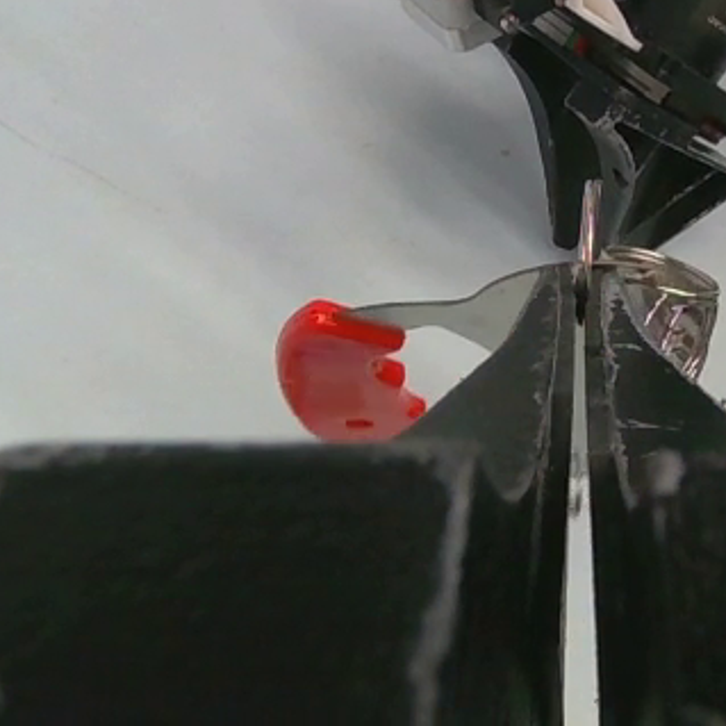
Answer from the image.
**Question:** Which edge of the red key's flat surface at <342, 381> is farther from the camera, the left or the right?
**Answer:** The left edge.

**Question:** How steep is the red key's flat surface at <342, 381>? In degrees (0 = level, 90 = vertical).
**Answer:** 78°.

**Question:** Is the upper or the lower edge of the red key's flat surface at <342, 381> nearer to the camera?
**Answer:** The upper edge.

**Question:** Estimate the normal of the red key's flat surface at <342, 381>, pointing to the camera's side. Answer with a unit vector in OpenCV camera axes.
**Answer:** [-0.10, 0.84, -0.53]

